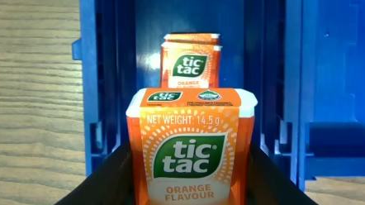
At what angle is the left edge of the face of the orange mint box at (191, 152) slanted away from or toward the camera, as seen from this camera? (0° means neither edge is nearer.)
0 deg.
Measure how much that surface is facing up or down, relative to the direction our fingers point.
14 deg up.
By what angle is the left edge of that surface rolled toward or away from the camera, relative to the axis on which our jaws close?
3 deg toward the camera.
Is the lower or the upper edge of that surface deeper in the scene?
The lower edge.
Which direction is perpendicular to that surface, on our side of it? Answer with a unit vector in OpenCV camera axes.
(-0.02, 0.38, -0.92)
